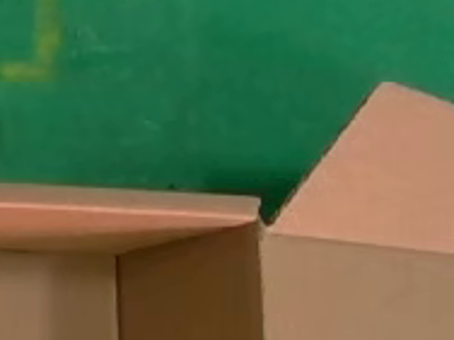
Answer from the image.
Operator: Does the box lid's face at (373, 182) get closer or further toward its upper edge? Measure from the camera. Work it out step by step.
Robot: Normal (right, down, forward): x=0.79, y=0.31, z=-0.53
Result: closer
